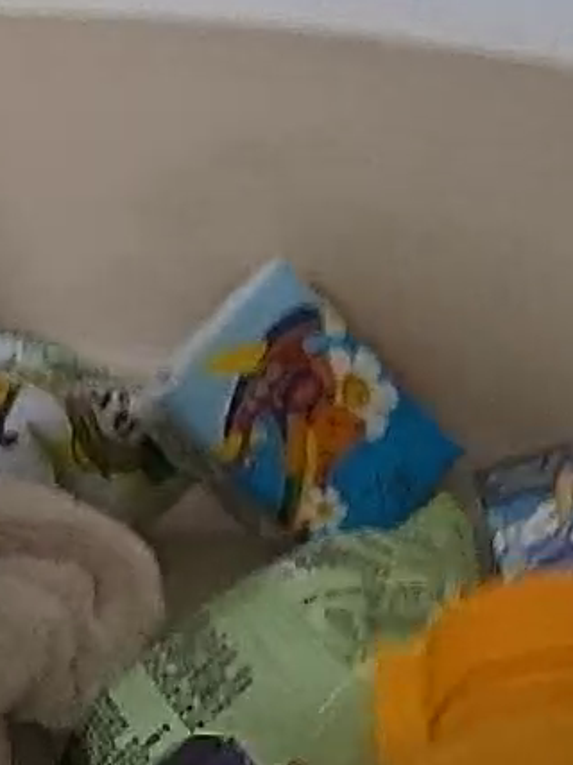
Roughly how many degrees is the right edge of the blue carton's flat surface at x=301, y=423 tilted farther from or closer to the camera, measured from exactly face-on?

22 degrees farther

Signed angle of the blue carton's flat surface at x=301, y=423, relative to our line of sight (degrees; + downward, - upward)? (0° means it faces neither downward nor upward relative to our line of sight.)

-16

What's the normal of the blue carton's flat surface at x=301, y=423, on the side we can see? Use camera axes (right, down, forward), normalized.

[0.35, -0.28, -0.89]

